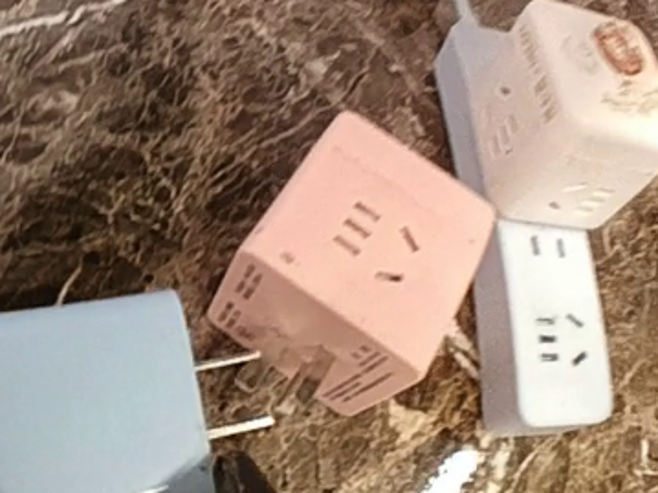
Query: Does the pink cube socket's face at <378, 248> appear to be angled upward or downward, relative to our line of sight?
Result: Up.
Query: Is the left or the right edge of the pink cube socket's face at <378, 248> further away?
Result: Right.
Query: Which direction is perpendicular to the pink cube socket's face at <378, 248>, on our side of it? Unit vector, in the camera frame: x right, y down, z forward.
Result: x=0.32, y=-0.41, z=-0.85
